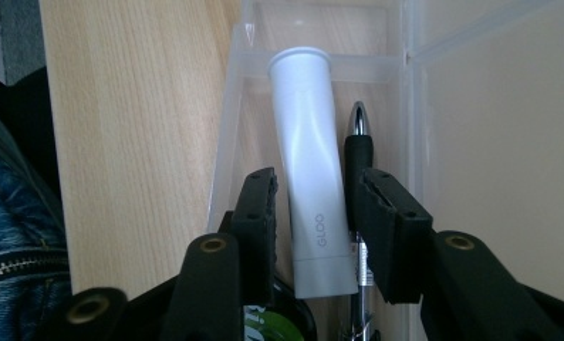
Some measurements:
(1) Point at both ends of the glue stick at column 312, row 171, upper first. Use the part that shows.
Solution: column 295, row 47 and column 329, row 296
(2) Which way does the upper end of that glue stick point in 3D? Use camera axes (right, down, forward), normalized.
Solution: x=-0.11, y=-0.97, z=0.20
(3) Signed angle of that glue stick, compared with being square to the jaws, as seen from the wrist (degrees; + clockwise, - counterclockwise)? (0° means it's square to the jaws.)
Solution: -8
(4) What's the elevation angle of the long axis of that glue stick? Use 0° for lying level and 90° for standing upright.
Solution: 1°
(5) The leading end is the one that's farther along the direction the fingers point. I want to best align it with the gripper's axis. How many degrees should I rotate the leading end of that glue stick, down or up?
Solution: Turn it 60° down
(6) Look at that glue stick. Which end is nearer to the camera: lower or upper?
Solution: Lower
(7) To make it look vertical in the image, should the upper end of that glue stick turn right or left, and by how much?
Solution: Turn it 8° right
